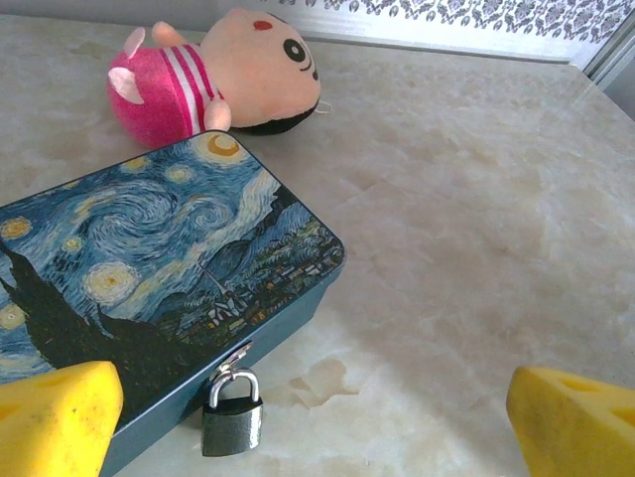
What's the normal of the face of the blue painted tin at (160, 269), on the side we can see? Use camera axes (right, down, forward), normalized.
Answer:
(0.24, -0.58, -0.78)
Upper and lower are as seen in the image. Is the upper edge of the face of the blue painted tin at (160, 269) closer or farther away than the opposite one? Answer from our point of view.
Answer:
Farther away.
